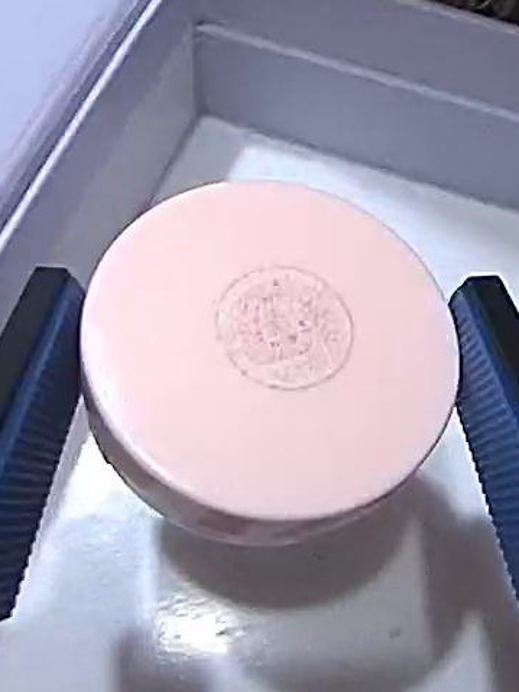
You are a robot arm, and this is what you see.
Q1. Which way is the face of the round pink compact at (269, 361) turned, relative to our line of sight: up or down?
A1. up

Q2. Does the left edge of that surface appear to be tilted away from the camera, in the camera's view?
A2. nope

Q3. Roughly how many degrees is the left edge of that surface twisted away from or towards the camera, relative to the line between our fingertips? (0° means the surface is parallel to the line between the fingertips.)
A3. 7° towards

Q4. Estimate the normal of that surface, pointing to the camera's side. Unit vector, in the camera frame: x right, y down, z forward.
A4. (0.13, -0.40, -0.91)

